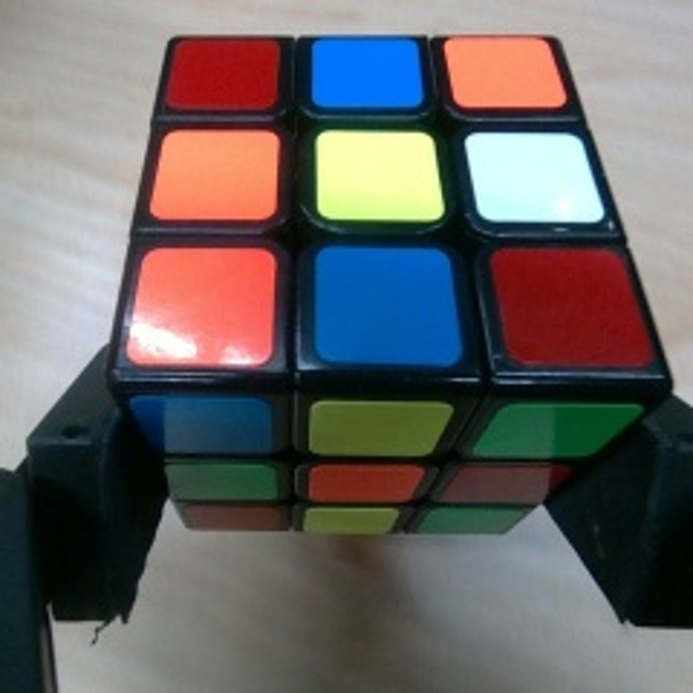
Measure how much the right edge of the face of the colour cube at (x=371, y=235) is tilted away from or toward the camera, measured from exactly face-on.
Away by 7 deg.
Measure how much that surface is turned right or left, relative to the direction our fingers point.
Left by 2 deg.
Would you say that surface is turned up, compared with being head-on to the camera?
Yes.
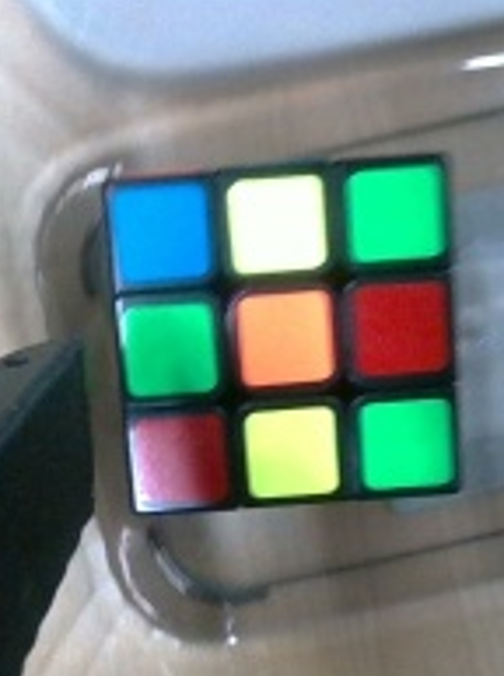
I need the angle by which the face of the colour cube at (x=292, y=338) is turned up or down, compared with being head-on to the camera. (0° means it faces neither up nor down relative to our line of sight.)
Down by 4 deg.
